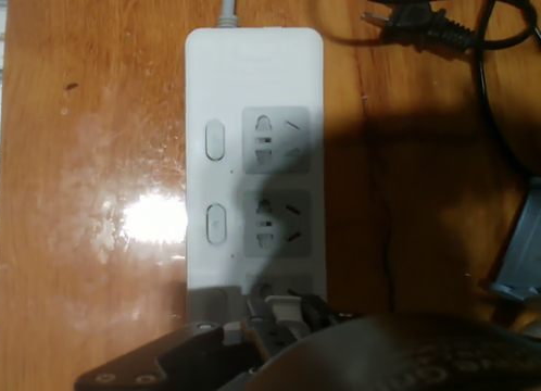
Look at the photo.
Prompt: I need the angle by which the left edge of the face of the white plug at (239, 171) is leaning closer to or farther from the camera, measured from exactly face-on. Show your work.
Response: Normal (right, down, forward): (0.15, -0.03, -0.99)
Result: 5 degrees closer to the camera.

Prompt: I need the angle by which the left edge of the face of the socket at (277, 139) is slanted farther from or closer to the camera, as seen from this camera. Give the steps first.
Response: Normal (right, down, forward): (0.16, -0.02, -0.99)
Result: 10 degrees closer to the camera.

